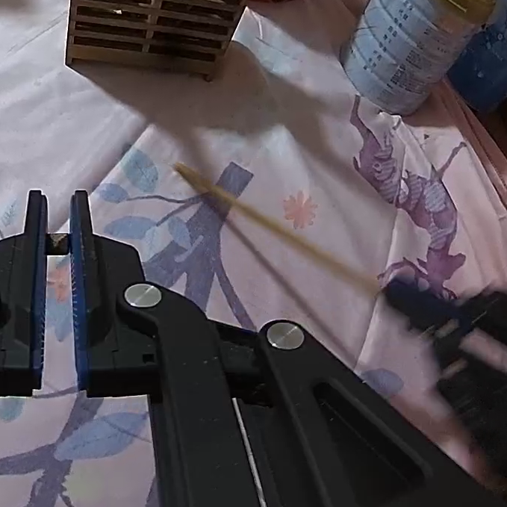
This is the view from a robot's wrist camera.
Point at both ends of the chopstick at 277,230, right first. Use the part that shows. 379,292 and 174,165
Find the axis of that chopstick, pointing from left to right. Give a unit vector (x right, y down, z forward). [0.83, 0.52, 0.19]
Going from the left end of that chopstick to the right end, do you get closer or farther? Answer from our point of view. farther
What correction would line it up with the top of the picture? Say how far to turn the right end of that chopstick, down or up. turn it 32 degrees up
